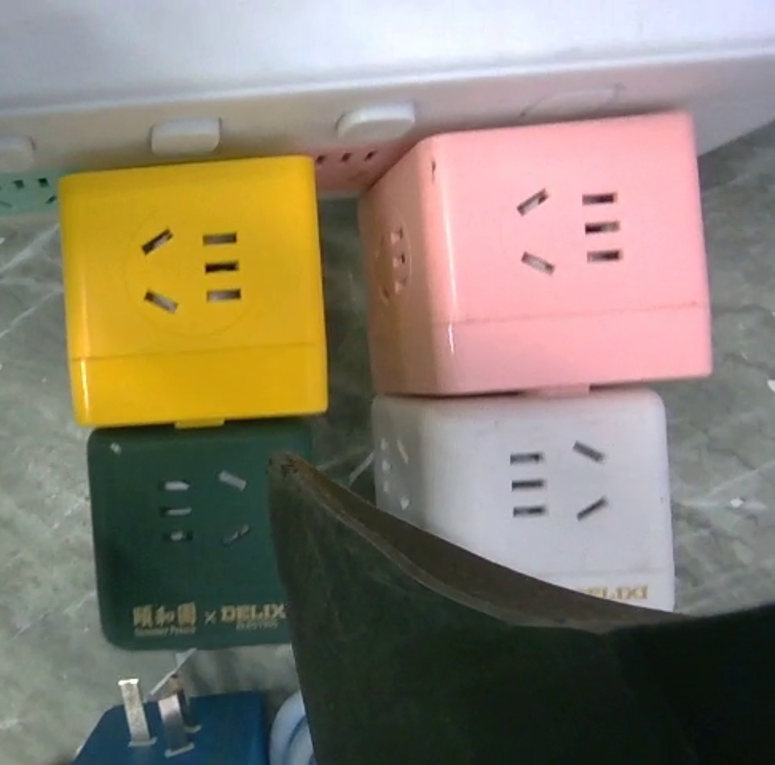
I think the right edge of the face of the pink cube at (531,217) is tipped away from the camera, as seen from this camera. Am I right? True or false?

True

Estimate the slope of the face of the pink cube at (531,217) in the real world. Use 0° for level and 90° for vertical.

5 degrees

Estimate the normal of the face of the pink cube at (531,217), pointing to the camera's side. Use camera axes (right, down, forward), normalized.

[0.16, 0.05, -0.99]

